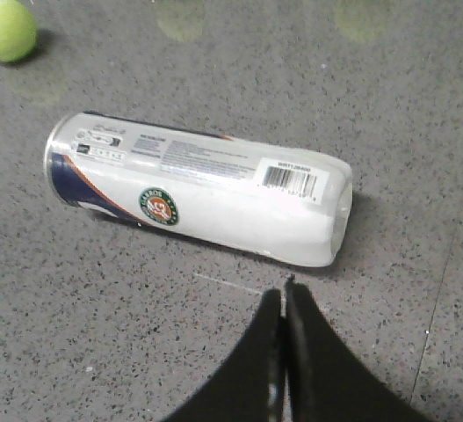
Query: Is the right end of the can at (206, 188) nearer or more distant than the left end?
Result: Nearer
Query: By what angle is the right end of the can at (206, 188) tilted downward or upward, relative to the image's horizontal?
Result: 15° downward
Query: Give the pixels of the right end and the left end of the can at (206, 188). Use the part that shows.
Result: (346, 225) and (46, 145)
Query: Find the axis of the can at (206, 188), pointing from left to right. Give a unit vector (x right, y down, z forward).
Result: [0.90, 0.25, -0.35]
